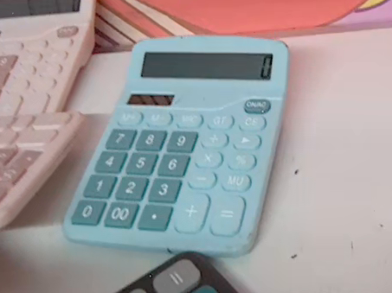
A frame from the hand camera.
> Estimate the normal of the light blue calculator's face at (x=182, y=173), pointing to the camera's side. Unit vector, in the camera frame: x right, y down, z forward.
[-0.25, -0.63, -0.73]
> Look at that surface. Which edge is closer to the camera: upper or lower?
Lower
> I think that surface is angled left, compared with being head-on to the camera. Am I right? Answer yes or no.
Yes
